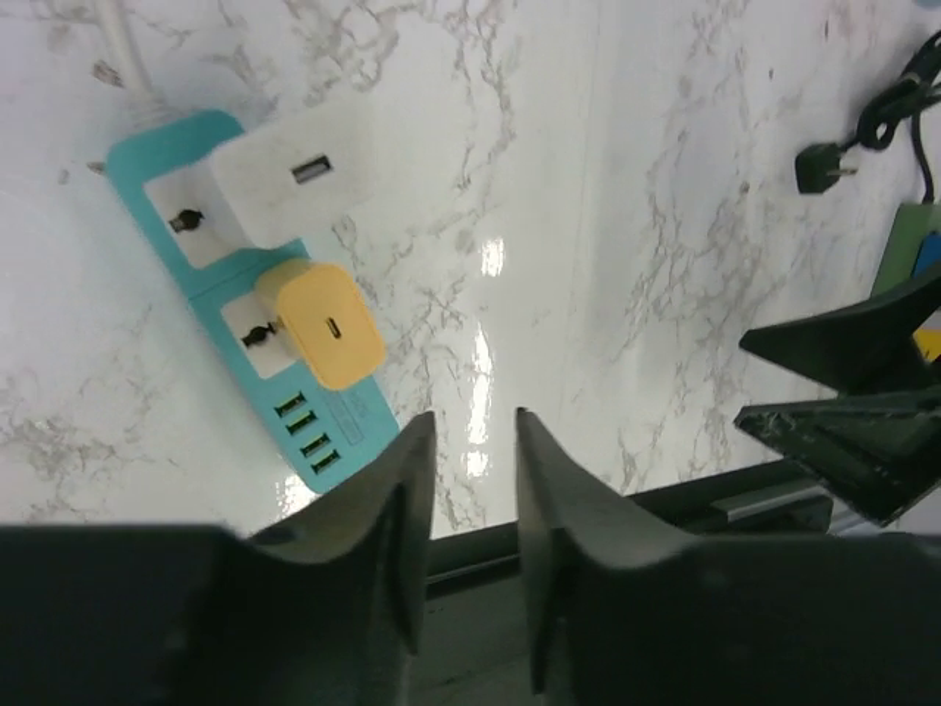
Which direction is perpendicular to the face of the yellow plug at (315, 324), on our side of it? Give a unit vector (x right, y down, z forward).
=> (0.52, 0.18, -0.84)
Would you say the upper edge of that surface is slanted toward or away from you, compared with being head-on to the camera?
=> toward
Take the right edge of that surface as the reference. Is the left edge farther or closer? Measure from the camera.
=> closer
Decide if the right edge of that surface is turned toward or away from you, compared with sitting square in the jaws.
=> away
